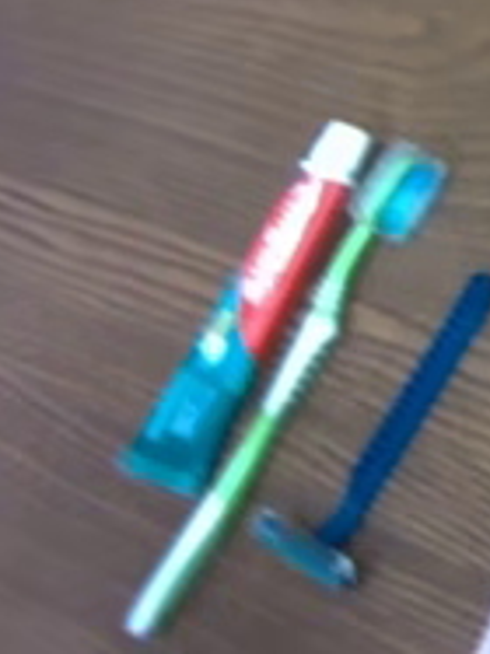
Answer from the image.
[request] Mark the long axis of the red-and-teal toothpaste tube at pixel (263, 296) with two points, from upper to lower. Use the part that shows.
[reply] (360, 128) and (152, 487)
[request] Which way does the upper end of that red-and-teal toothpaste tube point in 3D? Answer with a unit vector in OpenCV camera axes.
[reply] x=0.41, y=-0.91, z=-0.10
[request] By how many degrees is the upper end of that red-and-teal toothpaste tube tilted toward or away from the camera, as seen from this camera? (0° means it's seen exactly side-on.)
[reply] Toward by 5 degrees.
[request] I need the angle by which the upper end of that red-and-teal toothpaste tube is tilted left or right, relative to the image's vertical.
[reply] Right by 30 degrees.
